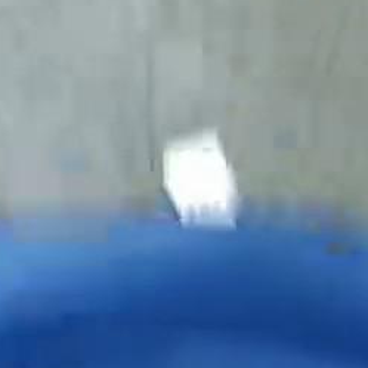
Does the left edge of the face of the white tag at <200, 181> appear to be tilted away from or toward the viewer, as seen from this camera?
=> toward
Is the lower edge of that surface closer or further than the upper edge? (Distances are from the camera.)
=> closer
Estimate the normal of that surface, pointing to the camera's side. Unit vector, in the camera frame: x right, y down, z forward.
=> [0.34, -0.16, -0.92]
